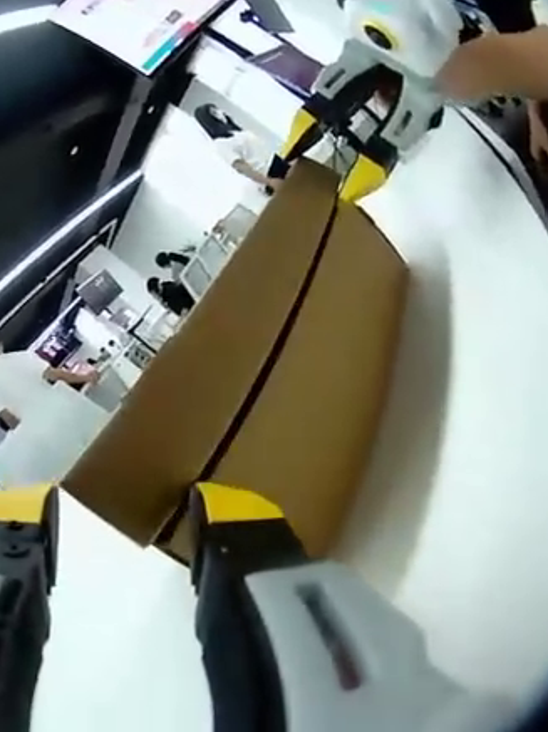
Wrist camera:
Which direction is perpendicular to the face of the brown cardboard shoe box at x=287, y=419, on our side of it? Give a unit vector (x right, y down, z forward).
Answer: [0.67, -0.21, -0.71]
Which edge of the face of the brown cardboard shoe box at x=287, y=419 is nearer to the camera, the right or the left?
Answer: the left edge
